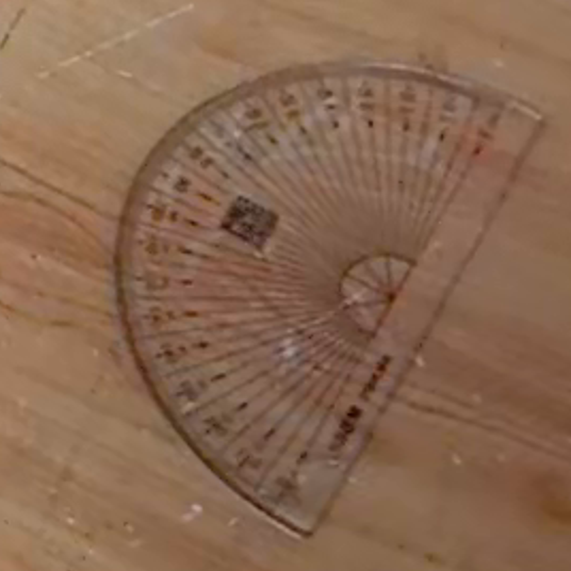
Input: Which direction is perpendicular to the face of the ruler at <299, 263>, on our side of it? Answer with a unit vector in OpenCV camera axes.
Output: (0.20, -0.36, -0.91)
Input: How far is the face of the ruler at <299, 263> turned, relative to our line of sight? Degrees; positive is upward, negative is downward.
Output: 22
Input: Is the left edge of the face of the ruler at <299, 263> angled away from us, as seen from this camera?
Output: No
